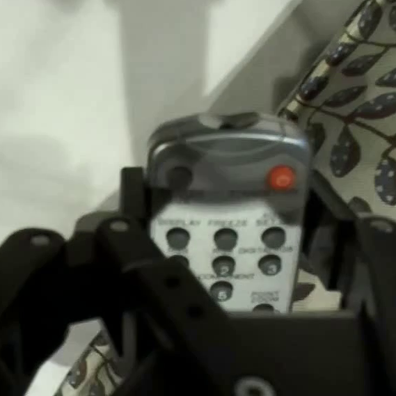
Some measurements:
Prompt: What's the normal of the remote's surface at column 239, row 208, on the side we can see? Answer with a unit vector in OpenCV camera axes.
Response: (0.12, 0.44, -0.89)

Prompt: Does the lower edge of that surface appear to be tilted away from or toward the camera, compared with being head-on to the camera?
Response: Away from the camera

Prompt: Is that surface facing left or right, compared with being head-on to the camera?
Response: Right

